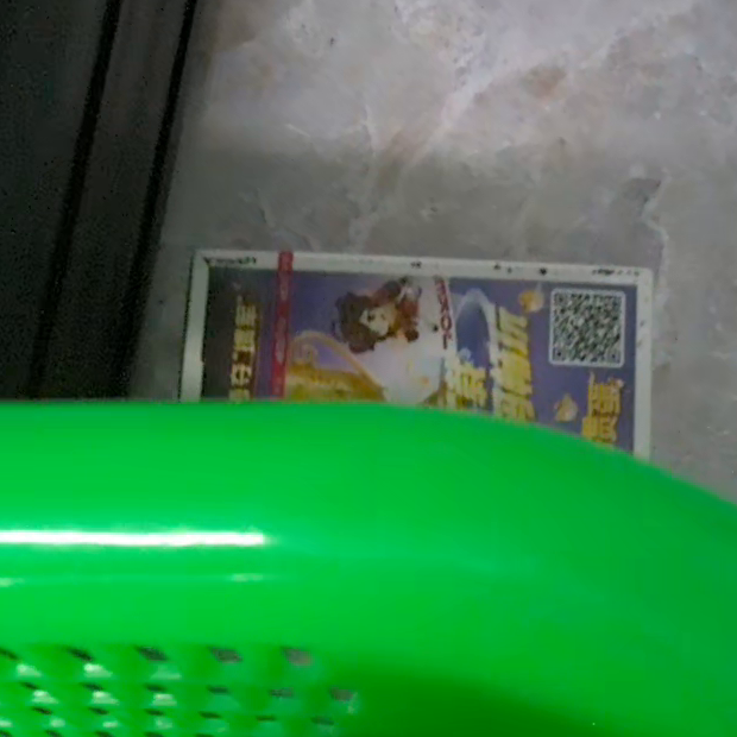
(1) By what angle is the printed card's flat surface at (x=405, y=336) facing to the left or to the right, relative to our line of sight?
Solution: 4° right
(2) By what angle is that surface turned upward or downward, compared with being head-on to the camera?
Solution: 29° up
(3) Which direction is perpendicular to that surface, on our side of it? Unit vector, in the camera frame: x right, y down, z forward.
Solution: x=0.03, y=-0.45, z=-0.89
